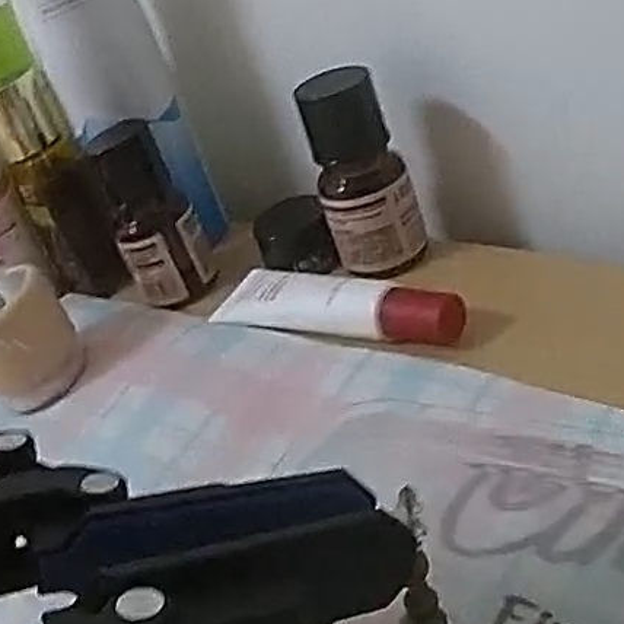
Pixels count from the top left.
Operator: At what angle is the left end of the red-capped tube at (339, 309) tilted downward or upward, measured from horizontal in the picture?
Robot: Up by 7°
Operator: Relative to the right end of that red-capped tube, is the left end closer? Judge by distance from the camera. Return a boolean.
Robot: False
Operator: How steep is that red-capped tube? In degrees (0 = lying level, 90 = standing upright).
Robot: 2°
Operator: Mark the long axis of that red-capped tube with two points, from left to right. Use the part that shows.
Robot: (212, 295) and (466, 325)
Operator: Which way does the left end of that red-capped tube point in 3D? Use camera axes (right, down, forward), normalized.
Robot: x=-0.75, y=-0.10, z=0.66
